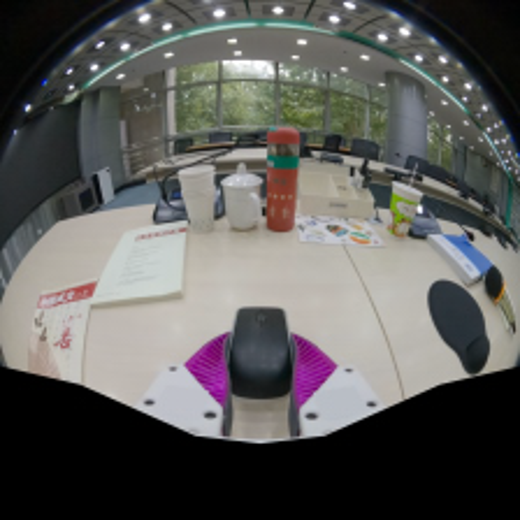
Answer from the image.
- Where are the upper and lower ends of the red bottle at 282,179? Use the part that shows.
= 283,128 and 280,231
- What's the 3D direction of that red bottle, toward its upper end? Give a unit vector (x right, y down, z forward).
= x=0.00, y=-0.85, z=-0.52
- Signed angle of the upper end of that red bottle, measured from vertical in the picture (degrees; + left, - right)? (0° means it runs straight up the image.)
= -1
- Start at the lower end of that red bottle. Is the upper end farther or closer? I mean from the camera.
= Closer
